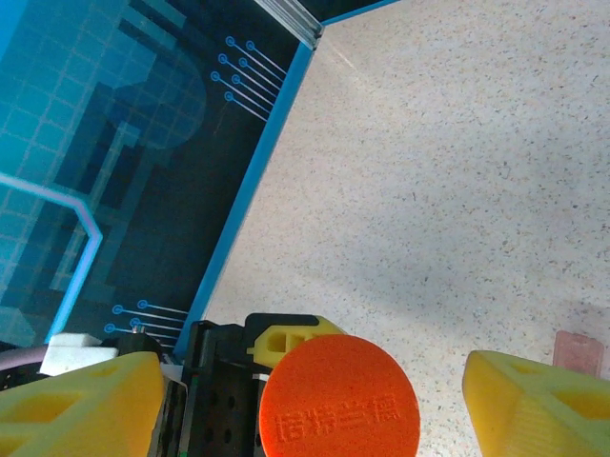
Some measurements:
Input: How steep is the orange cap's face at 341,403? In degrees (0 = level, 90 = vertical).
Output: 42°
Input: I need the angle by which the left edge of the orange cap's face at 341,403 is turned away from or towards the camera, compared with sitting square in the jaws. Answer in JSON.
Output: {"direction": "away", "degrees": 2}
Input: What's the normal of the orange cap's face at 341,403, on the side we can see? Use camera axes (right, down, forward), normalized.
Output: (-0.05, -0.43, -0.90)
